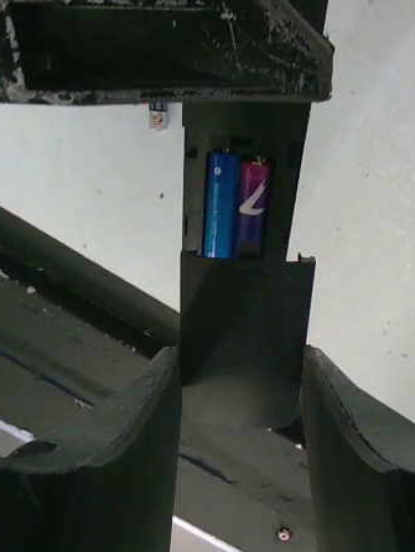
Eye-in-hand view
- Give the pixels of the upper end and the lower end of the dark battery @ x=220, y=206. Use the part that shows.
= x=224, y=153 and x=216, y=257
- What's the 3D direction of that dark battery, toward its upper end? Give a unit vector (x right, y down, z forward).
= x=0.07, y=-0.96, z=-0.27
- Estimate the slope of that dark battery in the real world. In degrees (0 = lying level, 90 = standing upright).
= 6°
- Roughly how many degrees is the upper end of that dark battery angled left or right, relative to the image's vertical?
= right by 4°
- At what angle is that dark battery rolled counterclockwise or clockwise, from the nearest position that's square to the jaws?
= clockwise by 7°
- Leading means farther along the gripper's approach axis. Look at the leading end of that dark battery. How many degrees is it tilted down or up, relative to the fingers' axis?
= up by 57°
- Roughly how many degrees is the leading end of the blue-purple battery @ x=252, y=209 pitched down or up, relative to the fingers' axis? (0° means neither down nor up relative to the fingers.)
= up by 58°
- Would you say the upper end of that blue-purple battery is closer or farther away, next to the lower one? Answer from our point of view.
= closer
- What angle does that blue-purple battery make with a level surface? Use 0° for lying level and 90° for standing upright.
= 6°
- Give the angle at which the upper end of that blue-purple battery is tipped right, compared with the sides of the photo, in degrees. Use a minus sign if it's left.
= 5
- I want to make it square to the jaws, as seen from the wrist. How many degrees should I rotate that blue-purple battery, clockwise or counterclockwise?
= turn it counterclockwise by 6°
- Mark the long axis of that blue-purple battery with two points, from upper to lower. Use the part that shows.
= x=256, y=160 and x=248, y=256
